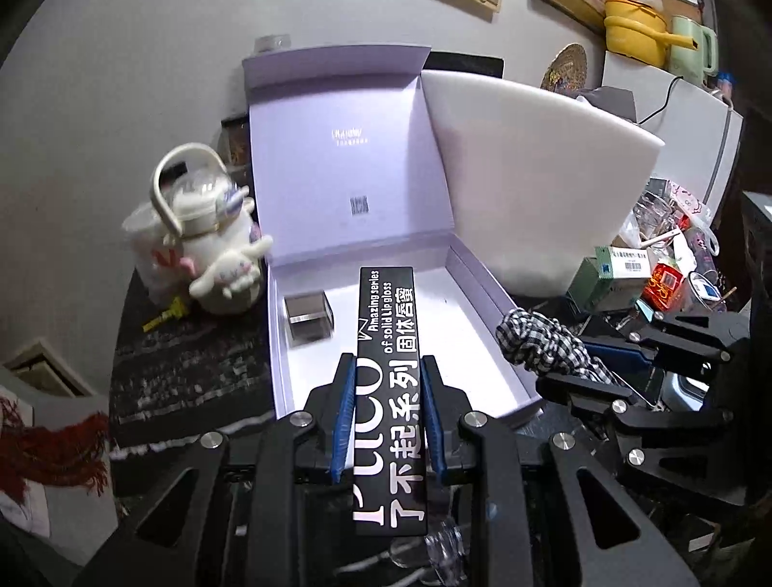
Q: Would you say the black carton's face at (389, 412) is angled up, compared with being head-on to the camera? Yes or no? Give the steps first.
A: Normal (right, down, forward): x=-0.01, y=-0.59, z=-0.81
Result: yes
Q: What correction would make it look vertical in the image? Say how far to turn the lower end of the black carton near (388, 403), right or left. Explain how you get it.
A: Ends: lower (389, 537); upper (386, 266)
Result: turn it left by 1°
